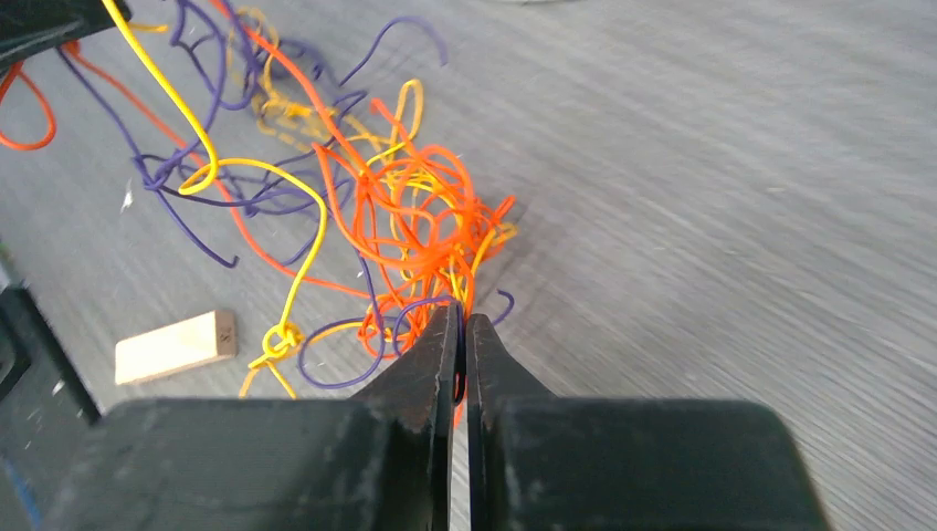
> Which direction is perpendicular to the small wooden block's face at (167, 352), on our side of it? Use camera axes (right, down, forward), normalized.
(-0.32, -0.19, -0.93)
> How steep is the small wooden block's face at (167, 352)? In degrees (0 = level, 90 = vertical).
2°
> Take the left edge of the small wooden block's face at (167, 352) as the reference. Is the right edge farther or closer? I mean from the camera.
closer
